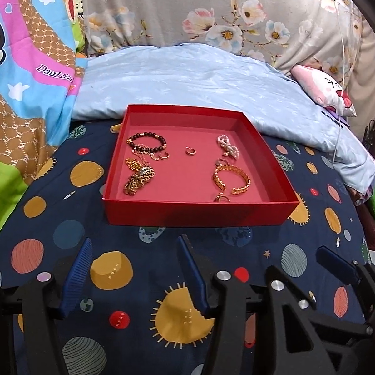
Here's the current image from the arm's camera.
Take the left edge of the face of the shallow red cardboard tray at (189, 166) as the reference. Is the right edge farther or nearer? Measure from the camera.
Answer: farther
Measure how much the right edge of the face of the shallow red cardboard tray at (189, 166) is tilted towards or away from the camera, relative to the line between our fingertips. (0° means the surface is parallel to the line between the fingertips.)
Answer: towards by 4 deg
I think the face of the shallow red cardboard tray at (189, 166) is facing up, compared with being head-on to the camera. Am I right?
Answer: yep
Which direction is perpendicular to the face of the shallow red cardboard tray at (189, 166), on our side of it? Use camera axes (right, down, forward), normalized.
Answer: [0.16, -0.67, -0.73]
